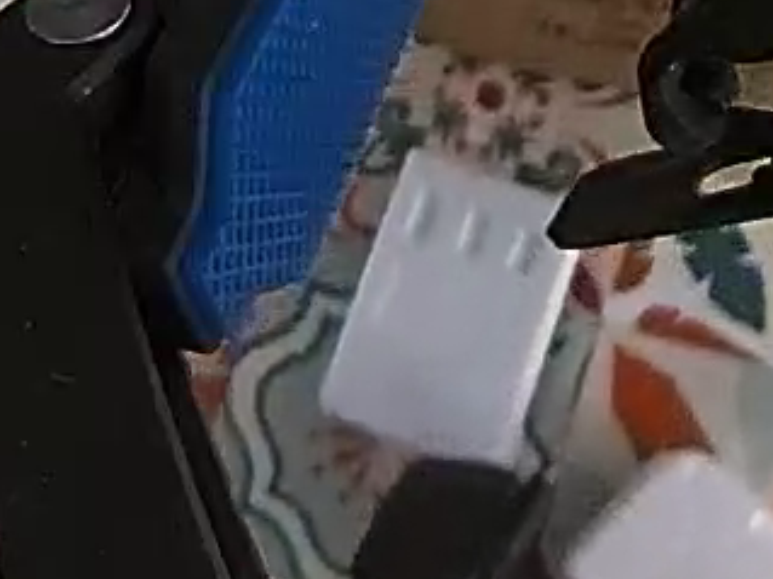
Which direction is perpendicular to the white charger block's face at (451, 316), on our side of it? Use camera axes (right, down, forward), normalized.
x=-0.38, y=-0.14, z=-0.91
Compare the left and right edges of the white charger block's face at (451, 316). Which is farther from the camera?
Left.
